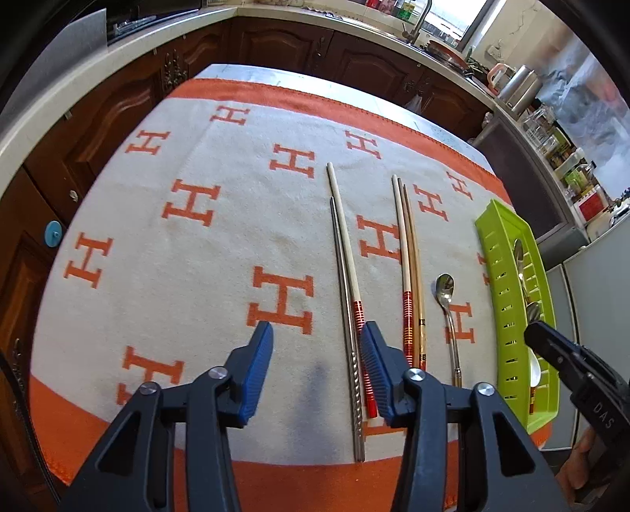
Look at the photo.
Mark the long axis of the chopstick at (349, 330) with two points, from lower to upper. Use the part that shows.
(360, 462) and (331, 197)
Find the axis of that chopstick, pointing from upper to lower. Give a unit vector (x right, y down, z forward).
[0.08, 0.89, -0.46]
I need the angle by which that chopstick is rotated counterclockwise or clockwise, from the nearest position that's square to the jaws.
5 degrees counterclockwise
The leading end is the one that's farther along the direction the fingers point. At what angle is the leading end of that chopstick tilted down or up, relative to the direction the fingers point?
50 degrees up
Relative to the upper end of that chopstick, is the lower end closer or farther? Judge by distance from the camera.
closer
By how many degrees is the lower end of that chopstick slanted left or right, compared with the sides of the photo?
6 degrees right
